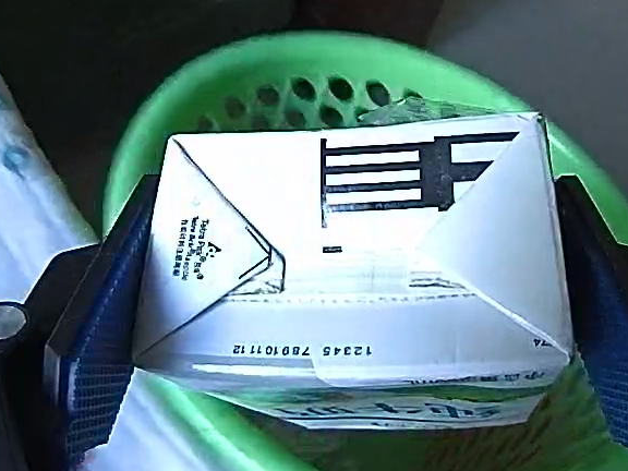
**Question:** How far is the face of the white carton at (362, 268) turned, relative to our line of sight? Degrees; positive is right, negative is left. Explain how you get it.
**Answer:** Normal (right, down, forward): (-0.16, -0.17, -0.97)
Result: -5

